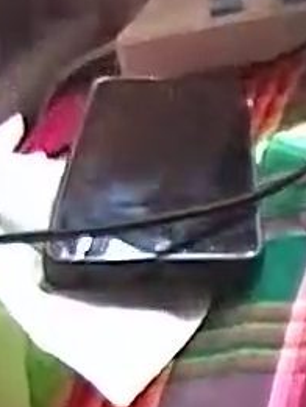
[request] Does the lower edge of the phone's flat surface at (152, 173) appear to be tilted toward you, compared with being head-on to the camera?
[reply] yes
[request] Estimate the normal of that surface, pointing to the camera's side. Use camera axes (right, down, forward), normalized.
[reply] x=0.01, y=-0.89, z=-0.46
